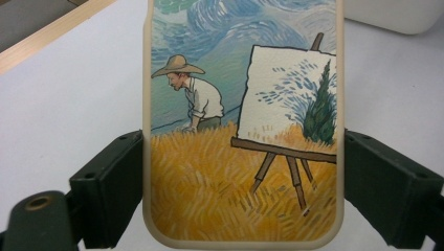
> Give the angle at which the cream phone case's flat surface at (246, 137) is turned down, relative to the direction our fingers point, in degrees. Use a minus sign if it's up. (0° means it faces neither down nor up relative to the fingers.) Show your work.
Normal (right, down, forward): x=0.00, y=-0.02, z=-1.00
Fingers: x=0.00, y=-0.30, z=0.95
Result: -18
